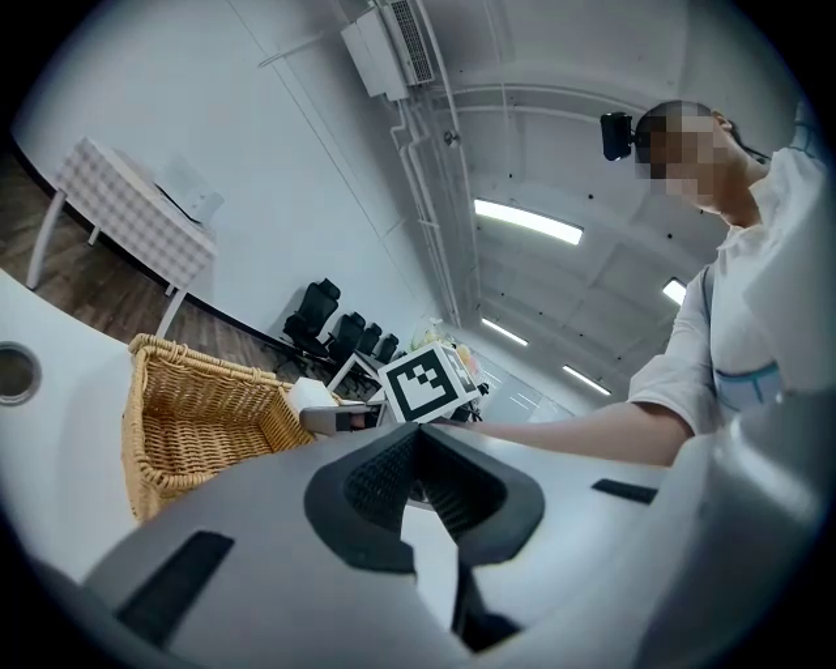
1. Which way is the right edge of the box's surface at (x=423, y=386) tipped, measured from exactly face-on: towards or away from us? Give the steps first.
Normal (right, down, forward): (-0.20, -0.37, -0.91)
Result: towards us
